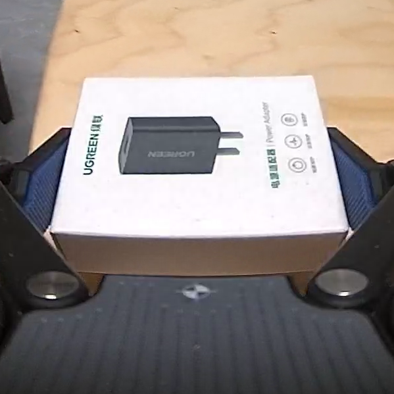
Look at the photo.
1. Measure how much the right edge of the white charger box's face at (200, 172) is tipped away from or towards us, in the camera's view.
1 degree towards us
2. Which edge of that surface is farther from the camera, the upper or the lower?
The upper edge
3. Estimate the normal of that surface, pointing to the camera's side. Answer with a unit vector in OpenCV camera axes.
x=-0.02, y=-0.52, z=-0.85
